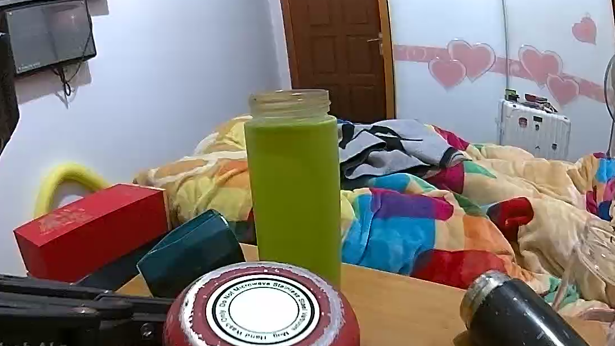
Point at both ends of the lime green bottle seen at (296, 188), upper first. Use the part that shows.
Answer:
(288, 90) and (302, 288)
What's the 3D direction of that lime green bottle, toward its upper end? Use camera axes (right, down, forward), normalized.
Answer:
[-0.05, -0.96, -0.27]
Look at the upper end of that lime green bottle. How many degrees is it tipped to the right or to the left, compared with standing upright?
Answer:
0°
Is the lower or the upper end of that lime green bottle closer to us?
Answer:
the upper end
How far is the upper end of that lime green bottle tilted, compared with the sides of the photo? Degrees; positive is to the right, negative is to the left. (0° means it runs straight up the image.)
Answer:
-4
